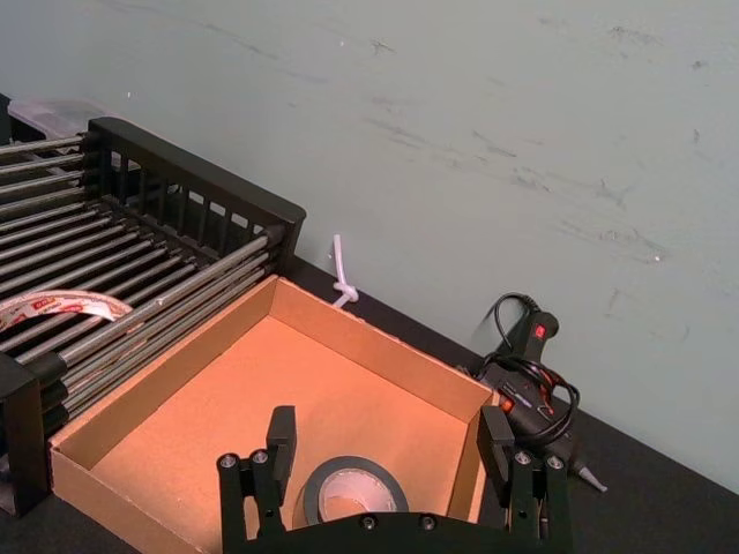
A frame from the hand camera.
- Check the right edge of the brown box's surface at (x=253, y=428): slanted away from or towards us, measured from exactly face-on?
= away from us
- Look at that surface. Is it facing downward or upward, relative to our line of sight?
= upward
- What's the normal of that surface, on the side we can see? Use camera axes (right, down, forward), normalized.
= [0.31, -0.80, -0.51]
